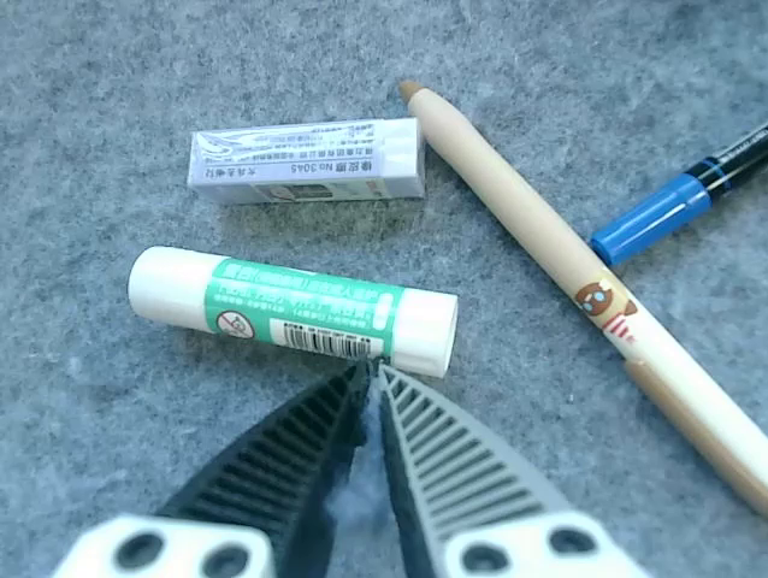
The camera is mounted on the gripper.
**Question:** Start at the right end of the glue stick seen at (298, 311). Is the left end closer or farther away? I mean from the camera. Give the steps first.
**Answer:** Ends: left (129, 280); right (453, 339)
Axis, right to left (right, down, forward): [-0.96, -0.16, 0.22]
Result: Farther away

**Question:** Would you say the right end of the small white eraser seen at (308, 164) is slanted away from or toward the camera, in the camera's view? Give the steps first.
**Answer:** Ends: right (424, 158); left (186, 169)
Axis, left to right (right, down, forward): [0.98, 0.00, -0.19]
Result: Toward the camera

